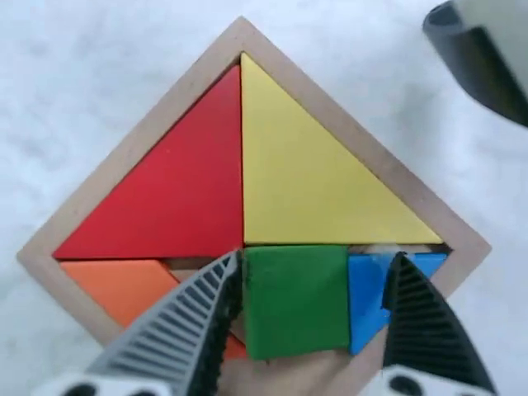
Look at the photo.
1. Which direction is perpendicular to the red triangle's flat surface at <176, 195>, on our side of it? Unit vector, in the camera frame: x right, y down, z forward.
[-0.05, -0.04, -1.00]
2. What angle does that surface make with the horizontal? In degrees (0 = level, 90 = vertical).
1 deg
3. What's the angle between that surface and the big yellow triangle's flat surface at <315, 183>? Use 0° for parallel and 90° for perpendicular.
2 deg
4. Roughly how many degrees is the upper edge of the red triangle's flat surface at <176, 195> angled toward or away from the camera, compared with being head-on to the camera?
away by 3 deg
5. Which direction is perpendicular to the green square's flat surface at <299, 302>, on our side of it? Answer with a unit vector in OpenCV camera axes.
[0.06, -0.02, -1.00]
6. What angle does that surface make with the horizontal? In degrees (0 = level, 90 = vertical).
5 deg
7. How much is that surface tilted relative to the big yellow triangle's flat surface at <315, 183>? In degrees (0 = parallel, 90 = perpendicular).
4 deg
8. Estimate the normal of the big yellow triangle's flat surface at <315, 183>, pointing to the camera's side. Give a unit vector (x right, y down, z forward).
[-0.01, -0.04, -1.00]
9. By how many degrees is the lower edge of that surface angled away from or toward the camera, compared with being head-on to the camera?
toward by 5 deg
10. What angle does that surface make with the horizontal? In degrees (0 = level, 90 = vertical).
1 deg
